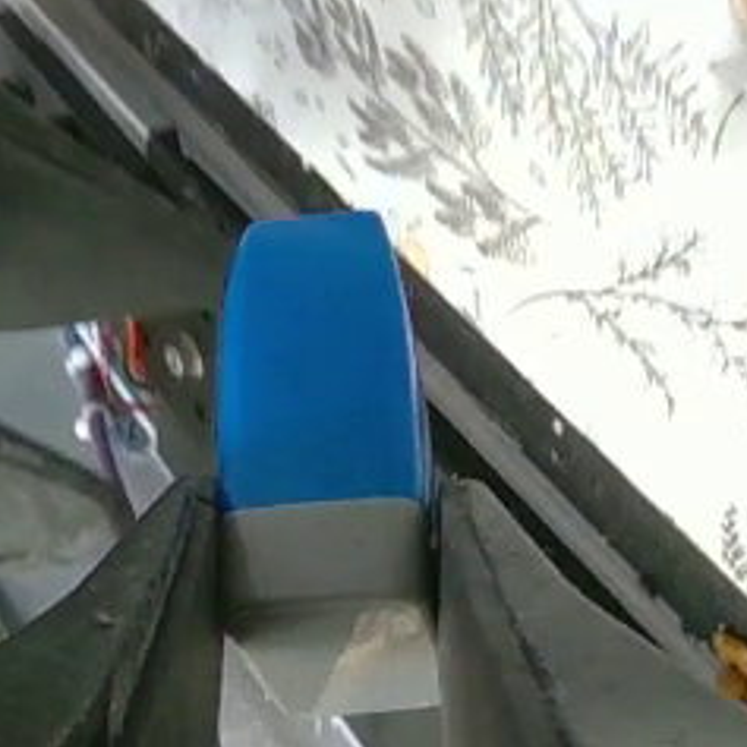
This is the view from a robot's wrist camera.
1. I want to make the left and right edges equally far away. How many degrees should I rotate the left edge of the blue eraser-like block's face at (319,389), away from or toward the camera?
turn it toward the camera by 5°
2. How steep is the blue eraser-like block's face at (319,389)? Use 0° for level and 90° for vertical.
74°
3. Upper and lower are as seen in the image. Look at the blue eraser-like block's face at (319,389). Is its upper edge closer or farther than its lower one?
farther
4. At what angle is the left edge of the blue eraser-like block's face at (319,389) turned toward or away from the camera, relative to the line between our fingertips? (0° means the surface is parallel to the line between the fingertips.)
away from the camera by 3°
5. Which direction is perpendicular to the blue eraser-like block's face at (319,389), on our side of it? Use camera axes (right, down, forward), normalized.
x=-0.04, y=-0.58, z=-0.81
